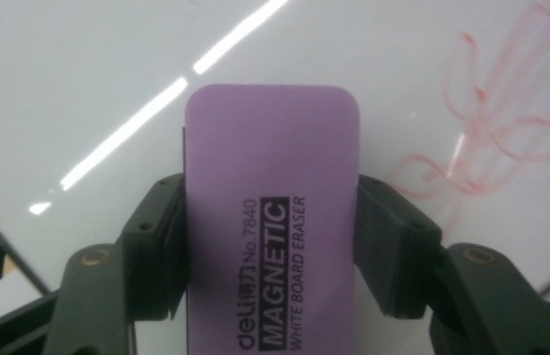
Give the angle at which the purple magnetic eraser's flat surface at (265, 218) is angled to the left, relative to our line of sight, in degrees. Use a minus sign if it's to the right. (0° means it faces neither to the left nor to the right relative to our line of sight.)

-6

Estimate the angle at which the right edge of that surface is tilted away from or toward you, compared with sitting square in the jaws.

Away from me by 1 deg

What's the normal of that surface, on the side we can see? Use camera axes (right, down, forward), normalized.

x=0.14, y=-0.04, z=-0.99

